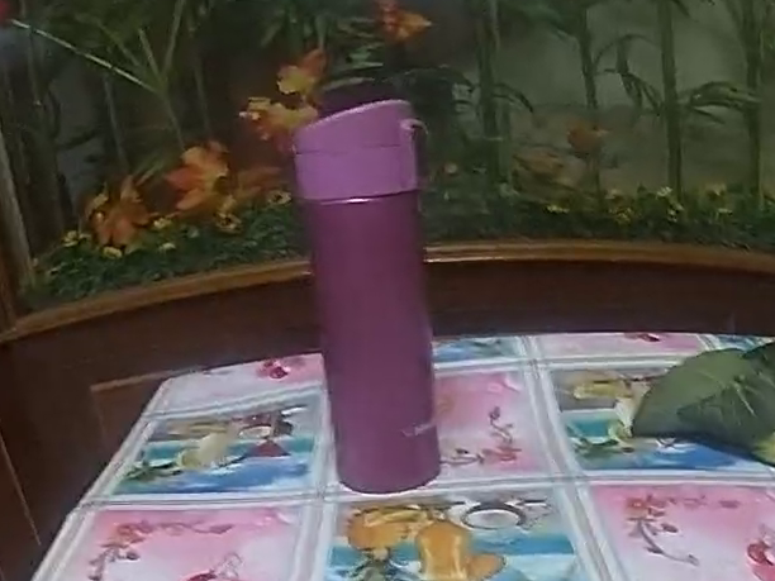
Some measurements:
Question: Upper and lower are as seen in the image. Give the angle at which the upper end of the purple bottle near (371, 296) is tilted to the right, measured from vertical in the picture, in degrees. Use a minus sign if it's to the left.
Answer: -6

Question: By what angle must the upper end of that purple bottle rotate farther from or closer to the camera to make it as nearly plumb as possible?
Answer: turn it farther from the camera by 1 deg

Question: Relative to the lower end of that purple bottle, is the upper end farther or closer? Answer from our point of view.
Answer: closer

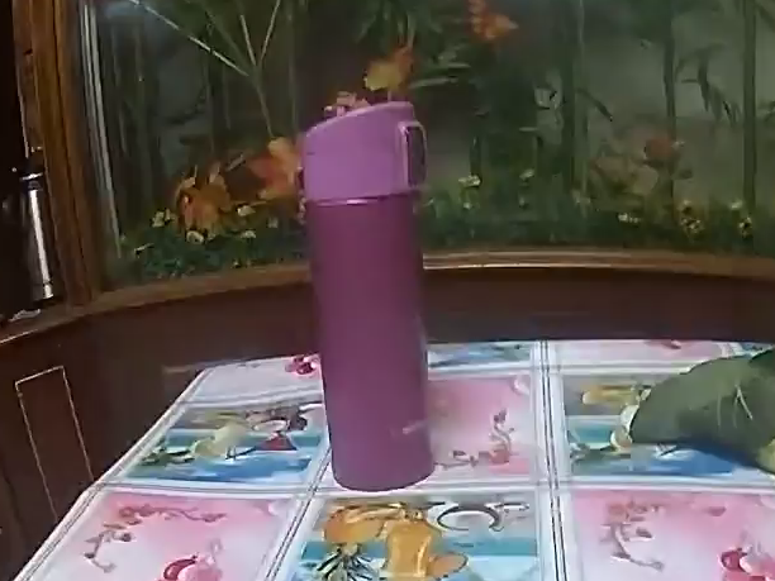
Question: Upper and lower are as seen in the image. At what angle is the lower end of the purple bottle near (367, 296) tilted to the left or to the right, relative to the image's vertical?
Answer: to the right by 4 deg

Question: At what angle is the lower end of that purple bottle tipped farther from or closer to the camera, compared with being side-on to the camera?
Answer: farther from the camera by 14 deg

